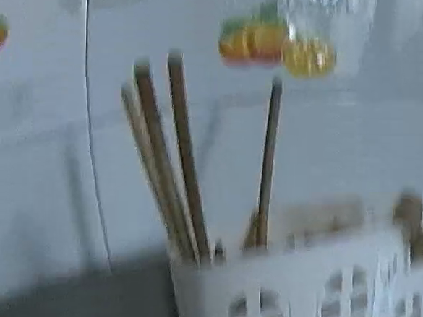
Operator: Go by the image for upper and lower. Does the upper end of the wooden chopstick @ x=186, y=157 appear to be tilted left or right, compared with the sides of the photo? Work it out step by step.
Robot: Ends: upper x=174, y=51; lower x=205, y=262
Result: Left
